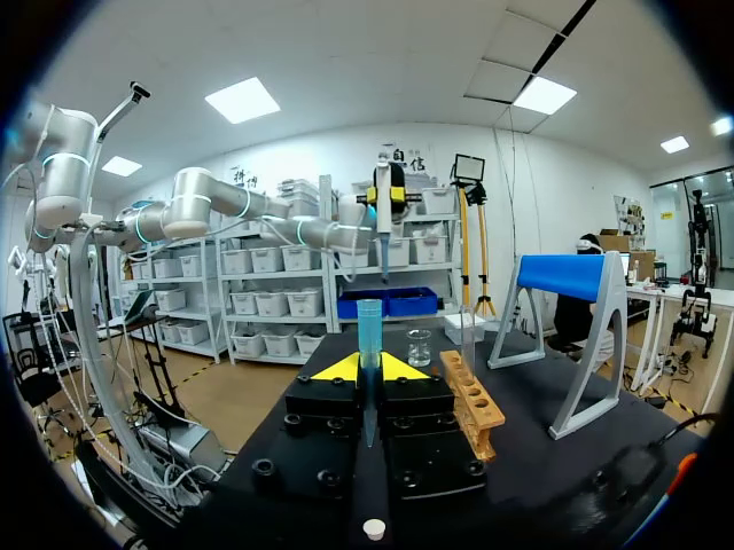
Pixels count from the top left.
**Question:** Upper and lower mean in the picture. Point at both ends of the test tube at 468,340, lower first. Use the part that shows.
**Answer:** 468,374 and 466,306

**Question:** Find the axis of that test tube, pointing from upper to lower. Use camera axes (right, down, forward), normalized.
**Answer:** (0.12, 0.99, 0.03)

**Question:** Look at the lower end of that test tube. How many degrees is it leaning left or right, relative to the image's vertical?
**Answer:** 2° right

